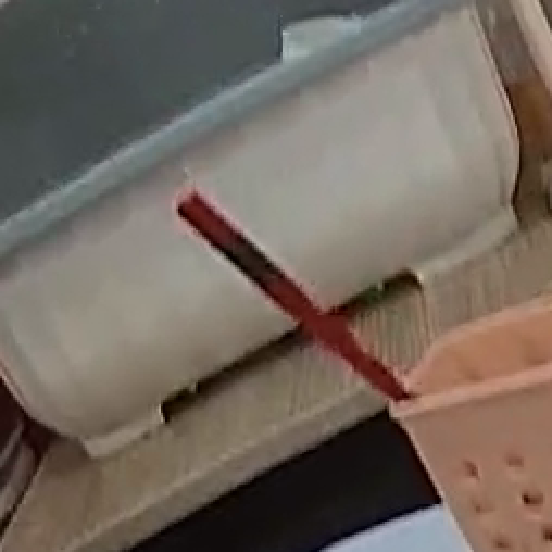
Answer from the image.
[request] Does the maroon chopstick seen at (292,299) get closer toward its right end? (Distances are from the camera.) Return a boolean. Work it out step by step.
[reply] Ends: right (406,400); left (181,197)
Axis, left to right (right, down, forward): [0.73, 0.64, 0.26]
Result: false
